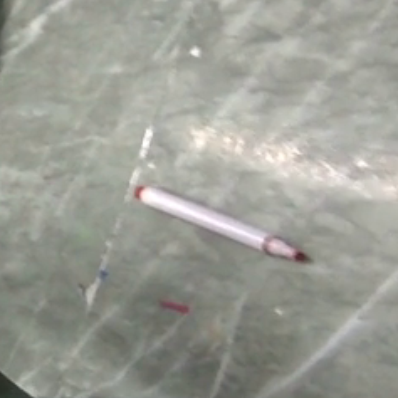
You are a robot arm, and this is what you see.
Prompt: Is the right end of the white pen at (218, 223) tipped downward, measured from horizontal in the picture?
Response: Yes

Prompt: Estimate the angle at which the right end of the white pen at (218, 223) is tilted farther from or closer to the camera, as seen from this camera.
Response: 29° closer

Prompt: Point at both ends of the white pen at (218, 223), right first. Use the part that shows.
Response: (309, 259) and (135, 190)

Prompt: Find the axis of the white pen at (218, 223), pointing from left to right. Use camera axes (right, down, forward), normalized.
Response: x=0.80, y=0.32, z=-0.51

